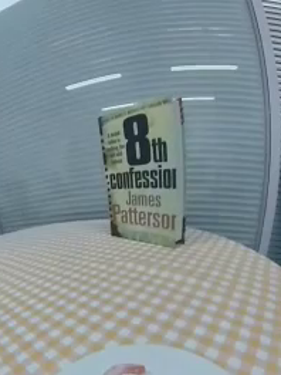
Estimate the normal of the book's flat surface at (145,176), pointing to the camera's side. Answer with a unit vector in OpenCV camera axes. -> x=-0.63, y=0.09, z=-0.77
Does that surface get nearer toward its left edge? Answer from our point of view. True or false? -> False
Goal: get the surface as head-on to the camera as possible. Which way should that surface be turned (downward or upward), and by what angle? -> Turn it 4° up
